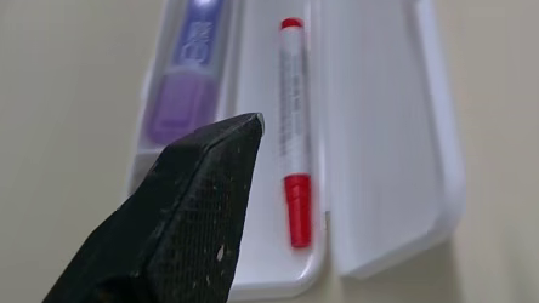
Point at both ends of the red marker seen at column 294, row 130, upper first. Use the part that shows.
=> column 290, row 18 and column 299, row 248
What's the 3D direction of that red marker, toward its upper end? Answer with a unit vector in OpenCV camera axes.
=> [-0.02, -0.91, 0.41]
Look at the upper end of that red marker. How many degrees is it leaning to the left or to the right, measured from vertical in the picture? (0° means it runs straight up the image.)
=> left by 2 deg
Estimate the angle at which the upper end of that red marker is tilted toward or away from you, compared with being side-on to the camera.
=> away by 28 deg
